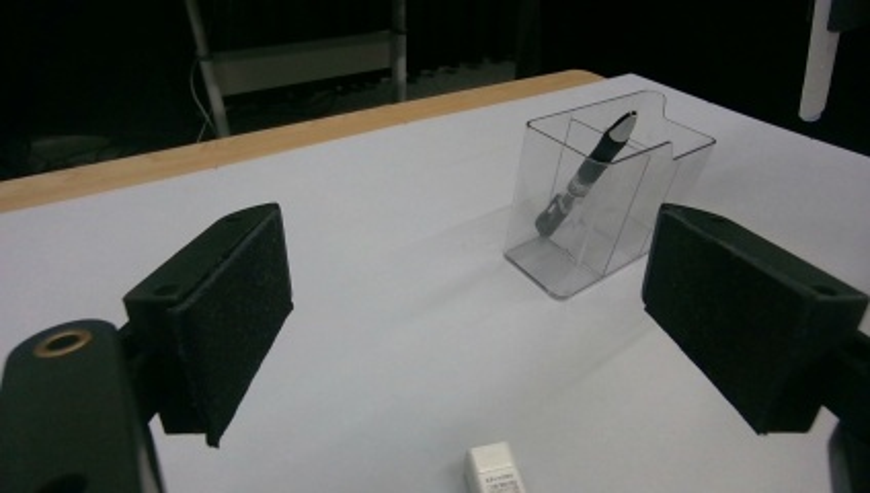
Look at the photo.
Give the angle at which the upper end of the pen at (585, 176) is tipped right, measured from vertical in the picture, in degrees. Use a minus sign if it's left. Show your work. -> Ends: upper (636, 112); lower (539, 234)
Result: 38
